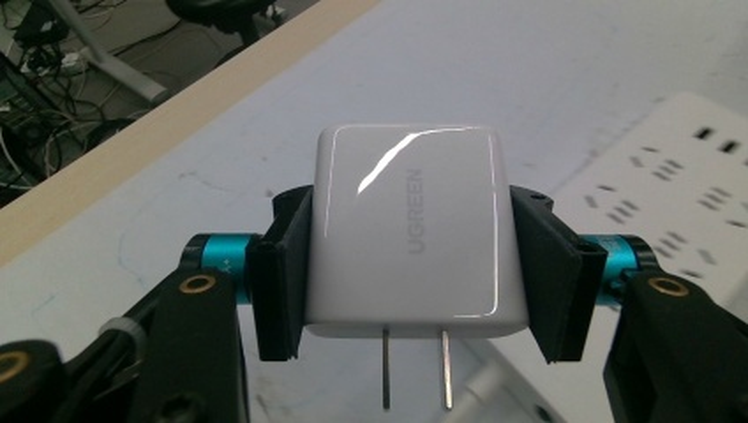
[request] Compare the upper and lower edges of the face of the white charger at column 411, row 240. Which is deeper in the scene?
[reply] upper
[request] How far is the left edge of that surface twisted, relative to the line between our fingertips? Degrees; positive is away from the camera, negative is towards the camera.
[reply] 4
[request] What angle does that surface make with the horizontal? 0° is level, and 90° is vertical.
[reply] 11°
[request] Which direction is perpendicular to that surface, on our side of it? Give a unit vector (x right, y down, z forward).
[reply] (-0.07, -0.38, -0.92)
